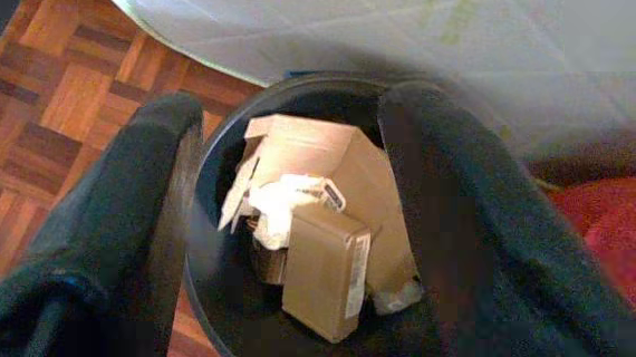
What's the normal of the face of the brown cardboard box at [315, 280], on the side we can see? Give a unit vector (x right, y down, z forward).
[-0.41, -0.01, -0.91]
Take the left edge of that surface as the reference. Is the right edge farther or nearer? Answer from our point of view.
nearer
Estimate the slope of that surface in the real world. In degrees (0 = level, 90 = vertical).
20 degrees
